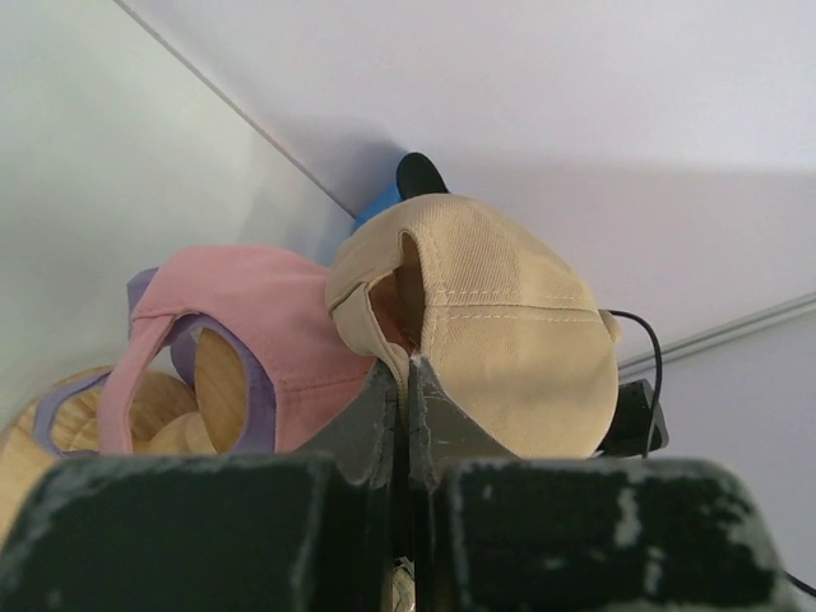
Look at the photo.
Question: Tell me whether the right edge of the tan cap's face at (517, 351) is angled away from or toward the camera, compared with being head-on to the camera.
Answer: Away from the camera

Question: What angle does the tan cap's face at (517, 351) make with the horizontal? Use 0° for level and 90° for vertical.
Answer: 30 deg

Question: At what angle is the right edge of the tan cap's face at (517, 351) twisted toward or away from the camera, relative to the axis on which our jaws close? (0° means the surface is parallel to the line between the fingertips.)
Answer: 31 deg away from the camera

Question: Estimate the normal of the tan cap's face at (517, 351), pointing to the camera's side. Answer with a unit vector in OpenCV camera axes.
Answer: [0.51, -0.15, -0.85]

